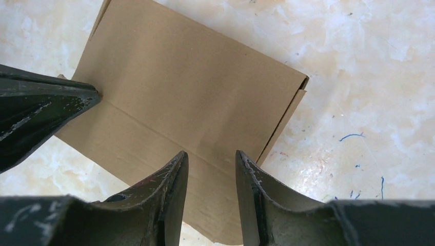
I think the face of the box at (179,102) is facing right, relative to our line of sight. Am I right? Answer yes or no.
no
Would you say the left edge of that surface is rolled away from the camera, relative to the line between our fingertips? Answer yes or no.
yes
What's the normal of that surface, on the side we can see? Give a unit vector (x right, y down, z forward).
(-0.18, -0.02, -0.98)
